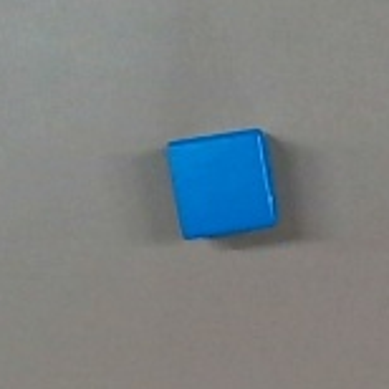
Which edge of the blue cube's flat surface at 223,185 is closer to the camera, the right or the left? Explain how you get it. Normal (right, down, forward): (-0.17, 0.01, -0.99)
Result: The right edge.
